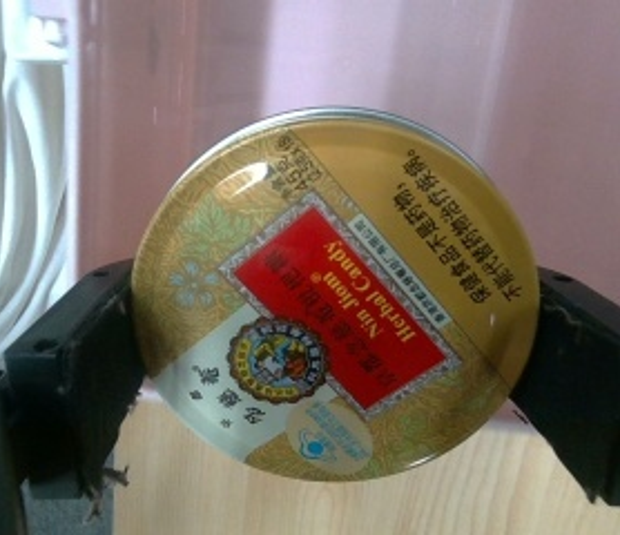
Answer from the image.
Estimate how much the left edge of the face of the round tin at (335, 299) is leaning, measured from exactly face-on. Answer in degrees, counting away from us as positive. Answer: -3
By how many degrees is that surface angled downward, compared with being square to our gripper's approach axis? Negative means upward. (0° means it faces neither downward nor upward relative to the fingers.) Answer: 0
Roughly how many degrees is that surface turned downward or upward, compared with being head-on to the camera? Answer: 22° down
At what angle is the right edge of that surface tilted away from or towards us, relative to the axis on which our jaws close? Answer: 4° towards
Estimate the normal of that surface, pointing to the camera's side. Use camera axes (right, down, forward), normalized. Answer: (0.00, 0.31, -0.95)
